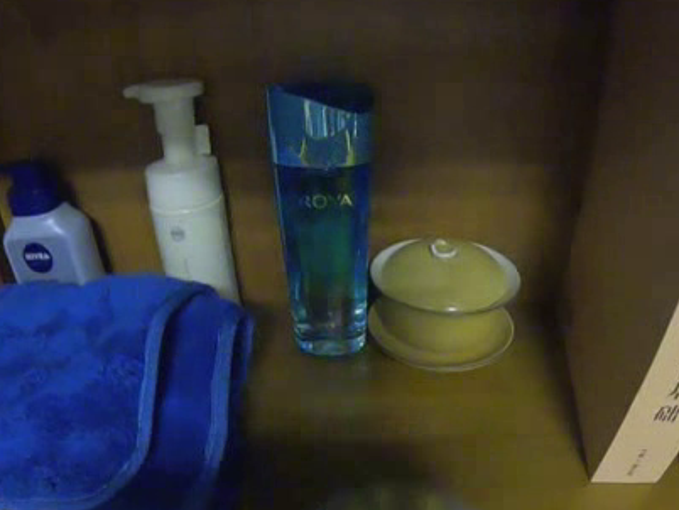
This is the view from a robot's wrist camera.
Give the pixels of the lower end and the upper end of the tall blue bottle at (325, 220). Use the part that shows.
(332, 357) and (322, 83)

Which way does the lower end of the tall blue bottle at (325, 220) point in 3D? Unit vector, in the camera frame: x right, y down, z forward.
[0.02, 0.83, 0.55]

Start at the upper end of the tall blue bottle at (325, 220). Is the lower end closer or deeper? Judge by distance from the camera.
Deeper.

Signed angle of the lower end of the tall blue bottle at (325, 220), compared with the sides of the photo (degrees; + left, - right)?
-2

